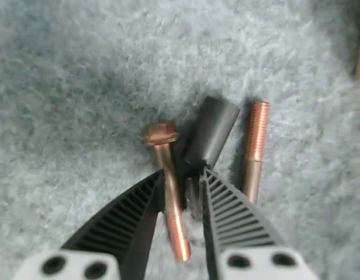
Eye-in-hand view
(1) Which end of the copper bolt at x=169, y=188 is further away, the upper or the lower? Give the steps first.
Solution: Ends: upper x=159, y=123; lower x=181, y=261
Axis, lower to upper (right, down, forward): [-0.14, -0.97, -0.20]
Result: the lower end
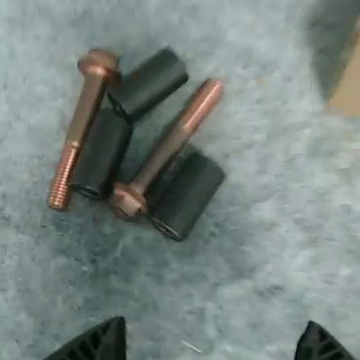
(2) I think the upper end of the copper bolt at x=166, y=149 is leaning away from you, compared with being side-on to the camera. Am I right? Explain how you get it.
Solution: Ends: upper x=219, y=80; lower x=116, y=214
Axis, lower to upper (right, down, forward): [0.54, -0.73, 0.41]
Result: yes
